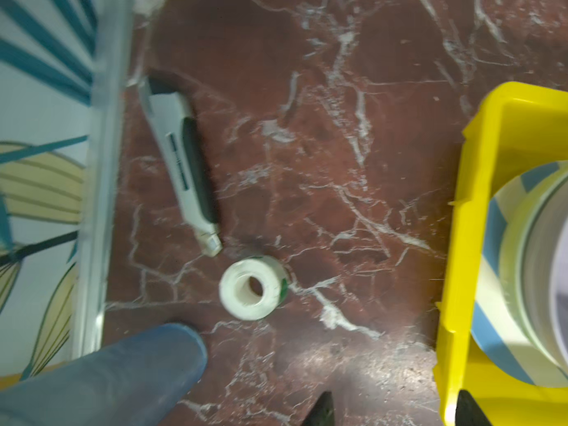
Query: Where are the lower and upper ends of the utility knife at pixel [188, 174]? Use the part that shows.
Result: [212, 256] and [160, 76]
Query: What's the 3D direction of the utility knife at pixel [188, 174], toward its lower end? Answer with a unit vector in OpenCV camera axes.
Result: [0.22, 0.98, -0.01]
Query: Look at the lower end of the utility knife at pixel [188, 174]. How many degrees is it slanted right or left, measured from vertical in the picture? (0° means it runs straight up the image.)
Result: 16 deg right
